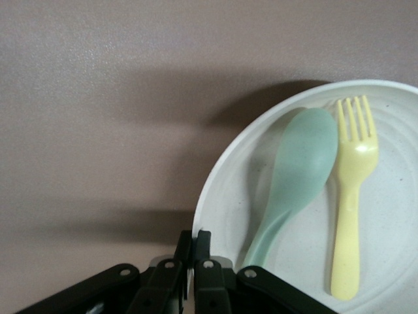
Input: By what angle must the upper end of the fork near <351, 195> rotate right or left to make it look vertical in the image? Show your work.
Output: Ends: upper <358, 96>; lower <342, 299>
Result: Turn it left by 5 deg.
